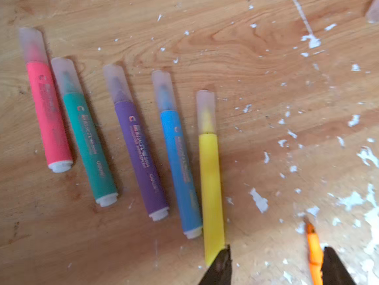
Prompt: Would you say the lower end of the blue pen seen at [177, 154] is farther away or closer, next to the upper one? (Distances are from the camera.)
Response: Closer

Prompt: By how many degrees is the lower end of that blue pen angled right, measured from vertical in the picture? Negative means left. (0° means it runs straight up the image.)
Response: 12

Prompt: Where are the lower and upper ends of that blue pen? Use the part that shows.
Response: [195, 238] and [160, 70]

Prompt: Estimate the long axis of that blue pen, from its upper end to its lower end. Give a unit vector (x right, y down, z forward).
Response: x=0.21, y=0.94, z=-0.26

